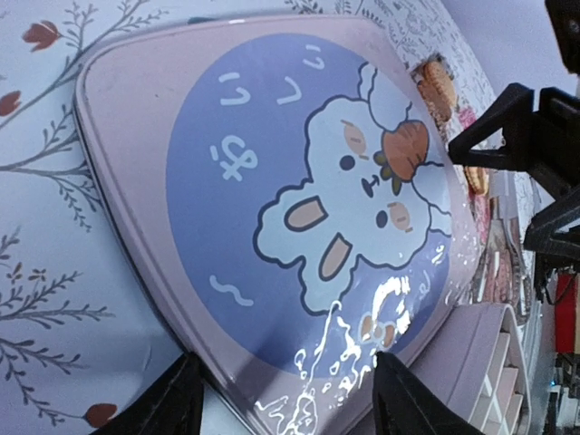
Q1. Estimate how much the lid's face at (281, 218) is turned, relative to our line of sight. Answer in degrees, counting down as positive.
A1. -11

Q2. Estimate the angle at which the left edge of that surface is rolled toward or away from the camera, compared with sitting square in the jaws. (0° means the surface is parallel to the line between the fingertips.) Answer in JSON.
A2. {"direction": "toward", "degrees": 31}

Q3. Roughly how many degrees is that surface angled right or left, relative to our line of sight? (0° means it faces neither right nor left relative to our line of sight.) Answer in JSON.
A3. {"direction": "right", "degrees": 30}

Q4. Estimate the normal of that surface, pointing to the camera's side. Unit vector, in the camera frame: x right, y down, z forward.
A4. x=0.51, y=-0.17, z=-0.84

